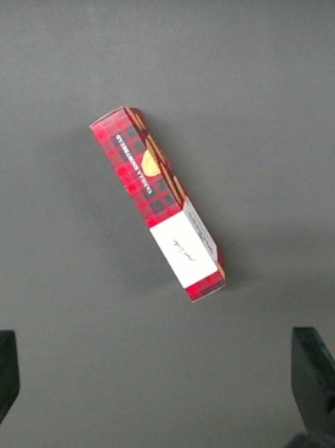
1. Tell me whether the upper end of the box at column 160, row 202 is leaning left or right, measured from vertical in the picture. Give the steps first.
Ends: upper column 109, row 112; lower column 211, row 292
Result: left
